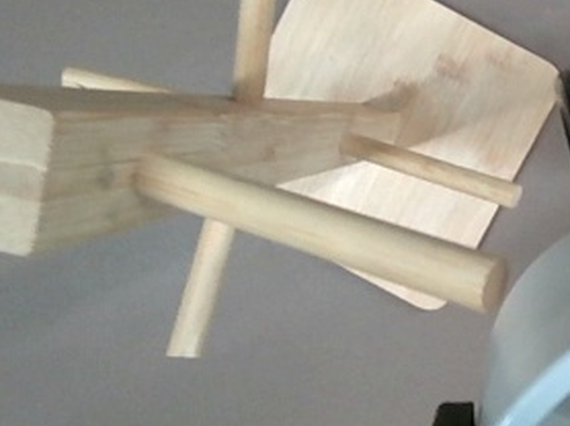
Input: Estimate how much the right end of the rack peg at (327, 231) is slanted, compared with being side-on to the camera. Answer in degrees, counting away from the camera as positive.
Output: -36
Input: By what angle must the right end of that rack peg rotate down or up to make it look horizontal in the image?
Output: turn it up by 19°
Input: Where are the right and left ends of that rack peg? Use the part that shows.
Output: (503, 290) and (135, 167)
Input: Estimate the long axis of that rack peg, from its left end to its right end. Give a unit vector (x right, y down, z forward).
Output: (0.75, 0.27, -0.60)
